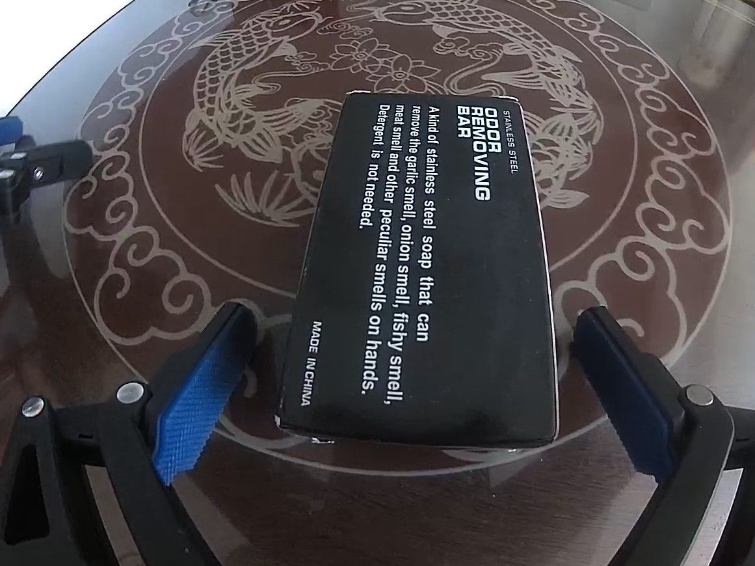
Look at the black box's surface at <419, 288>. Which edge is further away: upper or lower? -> upper
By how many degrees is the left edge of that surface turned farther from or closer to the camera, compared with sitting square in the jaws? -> 0°
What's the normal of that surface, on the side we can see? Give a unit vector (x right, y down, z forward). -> (-0.06, -0.42, -0.91)
